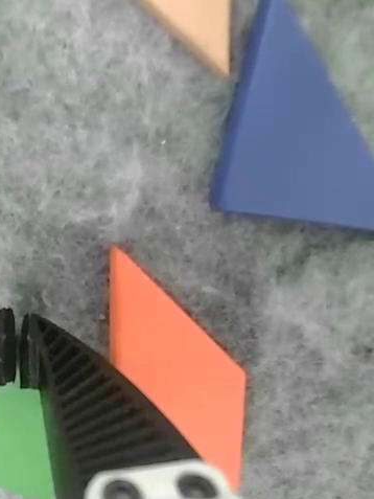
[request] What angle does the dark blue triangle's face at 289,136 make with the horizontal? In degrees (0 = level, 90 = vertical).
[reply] 1 degree
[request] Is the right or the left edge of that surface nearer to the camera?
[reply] Left
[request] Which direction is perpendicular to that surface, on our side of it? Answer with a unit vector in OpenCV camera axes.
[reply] (0.27, 0.27, -0.92)
